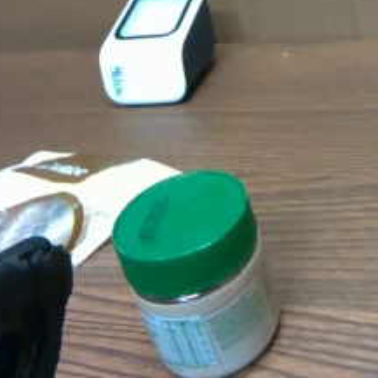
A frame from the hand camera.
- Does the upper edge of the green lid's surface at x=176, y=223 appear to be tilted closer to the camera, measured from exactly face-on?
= No.
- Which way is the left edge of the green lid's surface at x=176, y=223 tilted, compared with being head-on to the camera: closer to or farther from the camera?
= Farther from the camera.
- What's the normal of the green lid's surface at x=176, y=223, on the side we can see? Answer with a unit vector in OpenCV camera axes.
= (-0.27, -0.78, -0.56)
